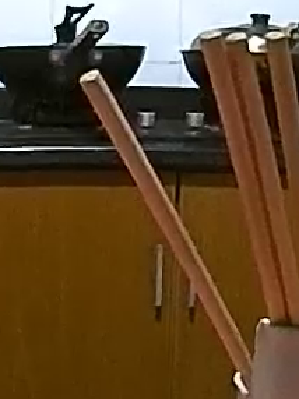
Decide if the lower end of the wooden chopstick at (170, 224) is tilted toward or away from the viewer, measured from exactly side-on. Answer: away
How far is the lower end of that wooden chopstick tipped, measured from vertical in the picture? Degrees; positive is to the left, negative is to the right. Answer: -28
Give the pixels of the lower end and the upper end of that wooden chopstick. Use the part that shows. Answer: (252, 378) and (86, 73)
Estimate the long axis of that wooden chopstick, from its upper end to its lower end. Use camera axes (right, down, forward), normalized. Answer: [0.42, 0.78, 0.46]
